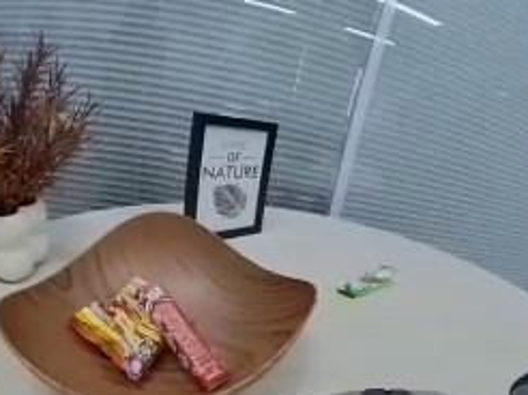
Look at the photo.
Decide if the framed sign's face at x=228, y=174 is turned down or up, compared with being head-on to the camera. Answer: down
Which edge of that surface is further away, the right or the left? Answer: right
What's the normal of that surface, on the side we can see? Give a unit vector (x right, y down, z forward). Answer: [0.63, 0.29, -0.72]
